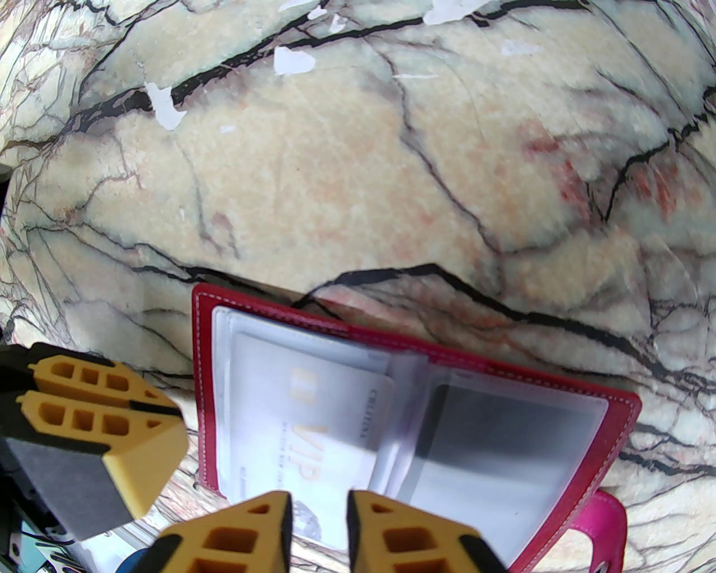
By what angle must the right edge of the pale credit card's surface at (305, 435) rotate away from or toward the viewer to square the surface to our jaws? Turn it 23 degrees away from the viewer.
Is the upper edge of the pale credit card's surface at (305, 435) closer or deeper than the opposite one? Closer.
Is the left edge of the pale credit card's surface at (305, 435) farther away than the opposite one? Yes.
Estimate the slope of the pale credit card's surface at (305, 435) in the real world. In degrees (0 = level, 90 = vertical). 1 degree.
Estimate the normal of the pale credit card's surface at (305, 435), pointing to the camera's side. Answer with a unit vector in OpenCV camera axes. x=-0.31, y=0.19, z=-0.93
